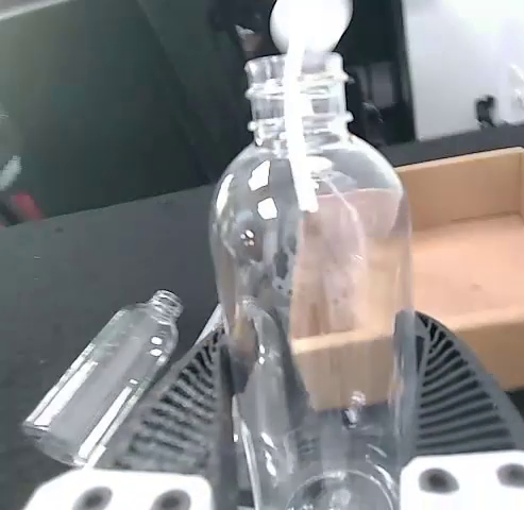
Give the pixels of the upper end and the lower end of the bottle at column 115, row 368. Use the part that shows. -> column 175, row 294 and column 47, row 454
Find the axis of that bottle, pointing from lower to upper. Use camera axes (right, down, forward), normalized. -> [0.42, -0.63, 0.65]
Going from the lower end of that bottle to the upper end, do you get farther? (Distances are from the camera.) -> yes
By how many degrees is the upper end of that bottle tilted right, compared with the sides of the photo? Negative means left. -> 39
